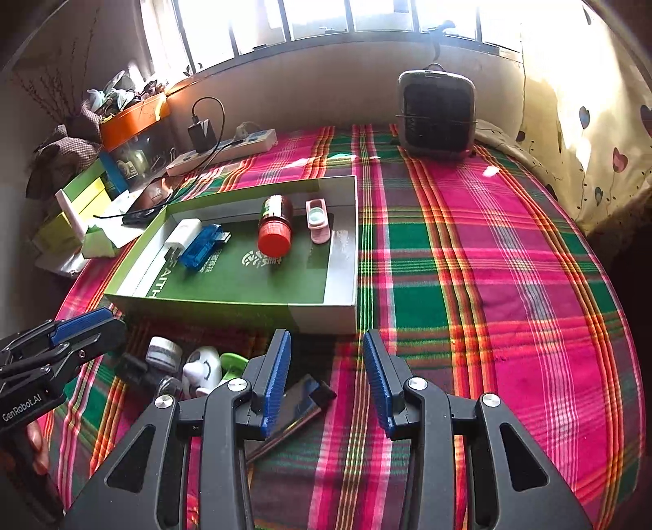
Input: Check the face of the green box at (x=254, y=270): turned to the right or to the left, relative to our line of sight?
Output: Left
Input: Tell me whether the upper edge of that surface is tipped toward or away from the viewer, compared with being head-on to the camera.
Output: Away
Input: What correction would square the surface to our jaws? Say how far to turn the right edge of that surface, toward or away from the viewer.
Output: Turn it 9 degrees away from the viewer
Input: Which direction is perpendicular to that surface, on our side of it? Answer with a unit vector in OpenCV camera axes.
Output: [-0.14, -0.67, -0.73]
